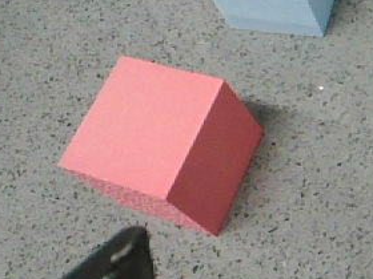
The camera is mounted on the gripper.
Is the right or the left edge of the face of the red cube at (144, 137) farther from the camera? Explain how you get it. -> Normal (right, down, forward): x=-0.40, y=-0.39, z=-0.83
Result: the left edge
